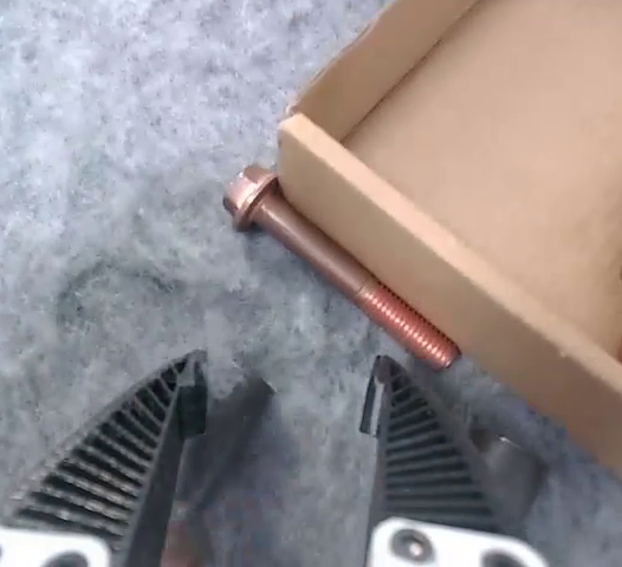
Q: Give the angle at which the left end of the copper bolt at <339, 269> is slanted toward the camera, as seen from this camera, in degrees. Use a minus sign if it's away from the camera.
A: -4
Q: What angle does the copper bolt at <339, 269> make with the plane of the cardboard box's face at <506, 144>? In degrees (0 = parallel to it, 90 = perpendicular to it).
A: 4 degrees
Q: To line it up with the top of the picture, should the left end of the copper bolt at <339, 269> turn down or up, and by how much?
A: Turn it 40 degrees down
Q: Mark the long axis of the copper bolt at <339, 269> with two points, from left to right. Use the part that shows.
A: <233, 181> and <452, 363>
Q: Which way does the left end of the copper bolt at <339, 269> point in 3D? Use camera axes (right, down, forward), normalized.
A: x=-0.76, y=-0.65, z=0.08
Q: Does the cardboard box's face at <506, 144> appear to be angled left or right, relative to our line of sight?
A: Right
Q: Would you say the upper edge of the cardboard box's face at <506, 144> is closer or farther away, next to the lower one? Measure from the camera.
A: Farther away
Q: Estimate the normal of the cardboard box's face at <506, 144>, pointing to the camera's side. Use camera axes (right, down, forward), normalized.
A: x=0.08, y=-0.34, z=-0.94
